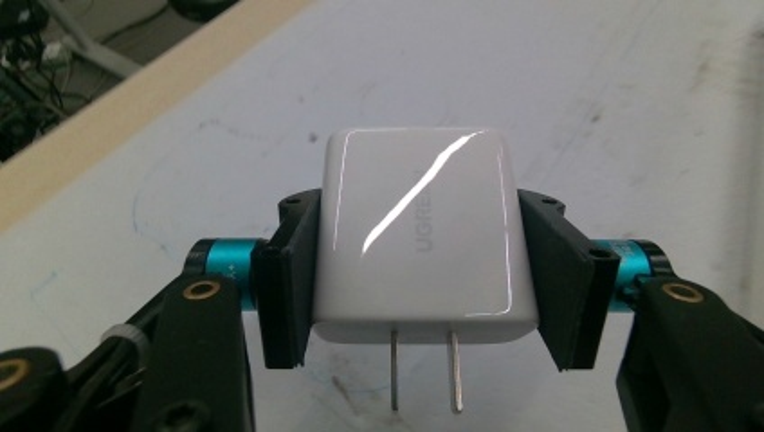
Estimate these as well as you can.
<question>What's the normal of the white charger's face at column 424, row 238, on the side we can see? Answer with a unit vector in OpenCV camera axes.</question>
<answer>x=-0.05, y=-0.43, z=-0.90</answer>
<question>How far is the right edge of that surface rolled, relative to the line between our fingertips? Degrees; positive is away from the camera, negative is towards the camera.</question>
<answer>-3</answer>
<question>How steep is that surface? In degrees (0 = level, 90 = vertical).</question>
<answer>6 deg.</answer>
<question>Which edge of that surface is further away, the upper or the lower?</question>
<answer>The upper edge.</answer>
